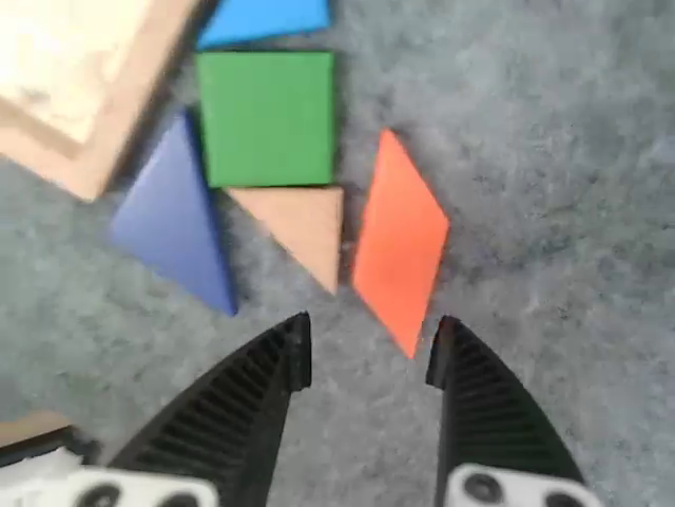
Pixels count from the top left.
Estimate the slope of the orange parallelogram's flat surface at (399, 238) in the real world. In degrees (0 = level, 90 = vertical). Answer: 5 degrees
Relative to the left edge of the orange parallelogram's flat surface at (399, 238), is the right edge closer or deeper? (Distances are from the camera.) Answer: deeper
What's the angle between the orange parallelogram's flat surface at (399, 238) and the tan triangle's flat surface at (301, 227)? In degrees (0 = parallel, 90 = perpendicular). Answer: 3 degrees
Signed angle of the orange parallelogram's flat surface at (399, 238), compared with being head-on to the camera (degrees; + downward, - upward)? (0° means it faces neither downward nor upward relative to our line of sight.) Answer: 18
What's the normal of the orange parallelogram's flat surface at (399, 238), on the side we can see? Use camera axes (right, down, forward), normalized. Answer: x=0.08, y=0.33, z=-0.94
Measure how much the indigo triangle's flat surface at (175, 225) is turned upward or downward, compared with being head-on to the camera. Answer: down by 20 degrees
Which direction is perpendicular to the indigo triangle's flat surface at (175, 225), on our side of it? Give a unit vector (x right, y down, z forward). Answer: x=0.03, y=0.38, z=-0.92
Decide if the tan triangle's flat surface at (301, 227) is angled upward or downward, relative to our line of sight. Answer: down
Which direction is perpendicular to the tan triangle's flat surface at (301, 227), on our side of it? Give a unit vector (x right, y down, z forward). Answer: x=0.05, y=0.37, z=-0.93
